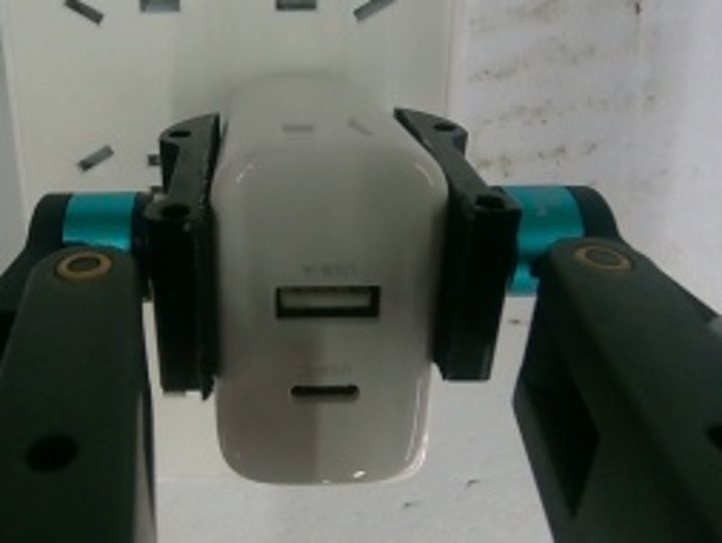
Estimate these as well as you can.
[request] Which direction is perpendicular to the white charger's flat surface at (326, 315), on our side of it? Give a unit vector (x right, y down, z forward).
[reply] x=0.15, y=0.41, z=-0.90
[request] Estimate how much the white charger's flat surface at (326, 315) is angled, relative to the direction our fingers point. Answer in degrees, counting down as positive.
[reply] 0
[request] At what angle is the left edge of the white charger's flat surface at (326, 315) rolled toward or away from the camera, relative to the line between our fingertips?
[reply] 0 degrees.
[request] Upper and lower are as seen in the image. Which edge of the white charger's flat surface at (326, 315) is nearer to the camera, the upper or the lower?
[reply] The upper edge.
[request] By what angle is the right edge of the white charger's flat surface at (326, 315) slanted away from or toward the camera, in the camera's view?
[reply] Away from the camera by 7 degrees.
